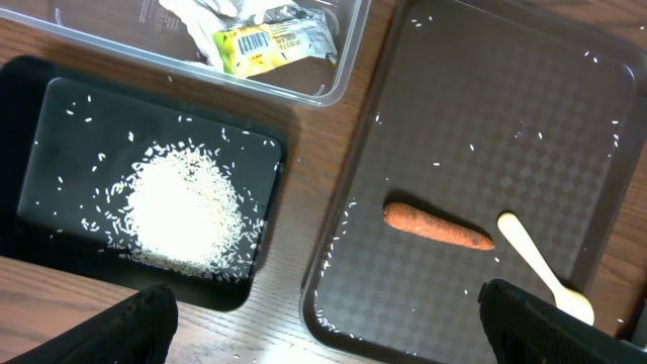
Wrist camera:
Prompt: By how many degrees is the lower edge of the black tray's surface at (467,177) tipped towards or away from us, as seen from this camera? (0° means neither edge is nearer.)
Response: away from us by 3 deg

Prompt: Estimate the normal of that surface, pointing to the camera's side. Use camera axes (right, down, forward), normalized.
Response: (0.03, 0.06, -1.00)

